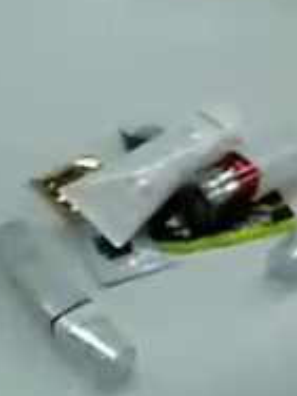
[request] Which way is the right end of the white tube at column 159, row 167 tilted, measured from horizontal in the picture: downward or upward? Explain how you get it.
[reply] Ends: right column 232, row 112; left column 84, row 220
Result: upward
